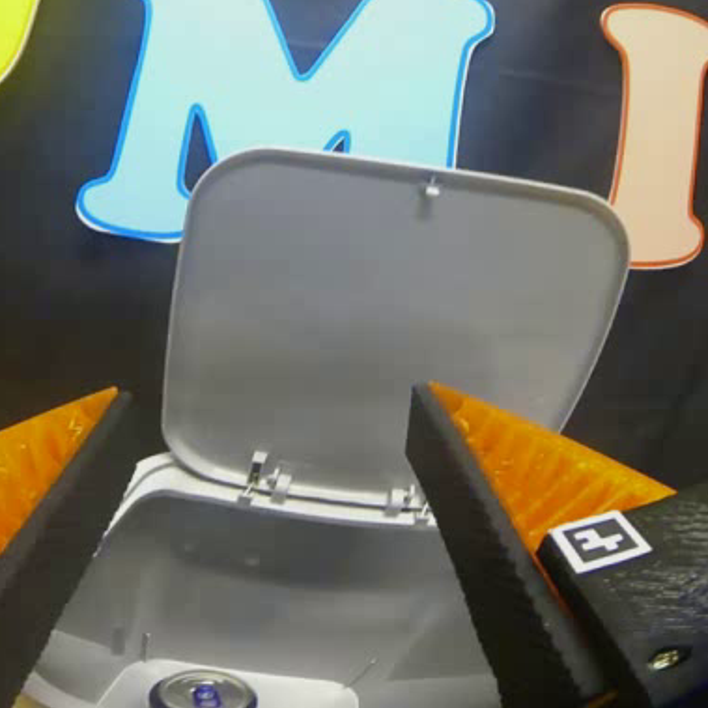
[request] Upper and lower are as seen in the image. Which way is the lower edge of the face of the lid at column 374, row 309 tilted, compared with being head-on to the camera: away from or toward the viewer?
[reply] Away from the viewer.
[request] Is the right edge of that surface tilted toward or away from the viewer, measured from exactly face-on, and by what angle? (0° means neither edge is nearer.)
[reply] Away from the viewer by 3°.
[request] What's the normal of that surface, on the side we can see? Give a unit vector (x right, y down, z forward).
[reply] (0.01, 0.53, -0.85)
